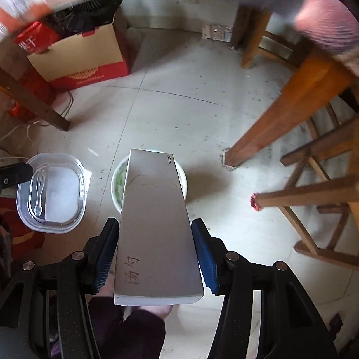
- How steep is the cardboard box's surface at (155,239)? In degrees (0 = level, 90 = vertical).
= 46 deg.
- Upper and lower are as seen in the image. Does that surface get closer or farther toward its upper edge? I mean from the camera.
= Farther.
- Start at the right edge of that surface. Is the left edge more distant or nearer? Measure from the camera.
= Nearer.
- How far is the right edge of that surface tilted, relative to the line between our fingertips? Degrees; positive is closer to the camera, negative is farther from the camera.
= -8
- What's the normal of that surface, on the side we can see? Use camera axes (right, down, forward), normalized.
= (0.24, -0.77, -0.59)
